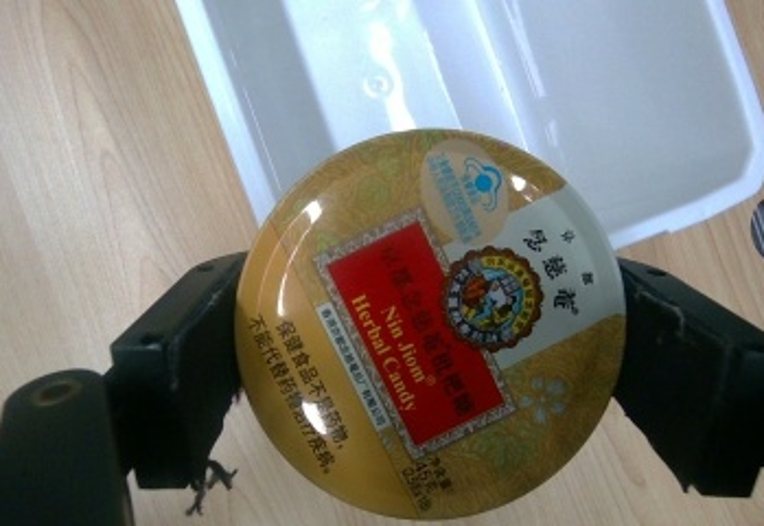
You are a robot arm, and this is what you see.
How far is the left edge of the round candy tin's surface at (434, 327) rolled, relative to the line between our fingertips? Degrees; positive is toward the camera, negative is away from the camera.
1
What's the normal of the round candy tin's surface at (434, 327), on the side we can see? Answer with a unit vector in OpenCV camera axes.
x=0.04, y=0.05, z=-1.00
